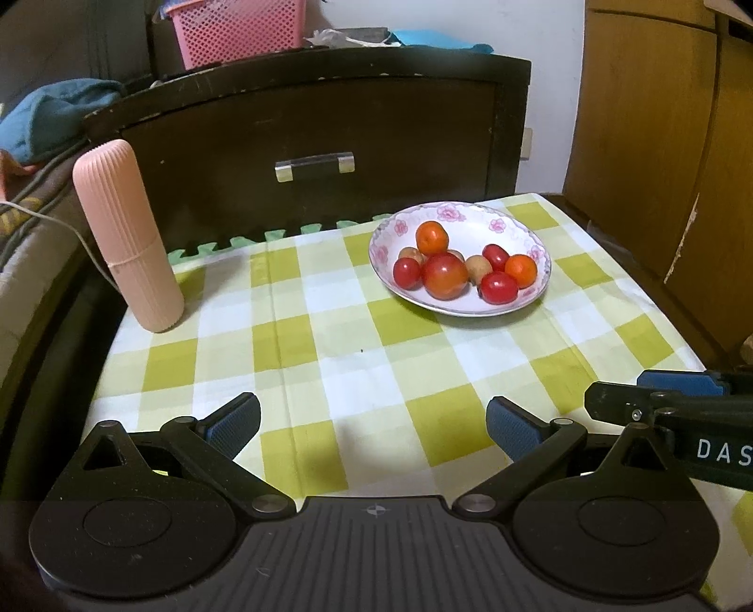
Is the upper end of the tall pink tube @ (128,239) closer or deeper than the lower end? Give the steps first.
Ends: upper (96,147); lower (170,328)
Axis, lower to upper (right, down, forward): (0.02, -0.72, -0.69)
Result: closer
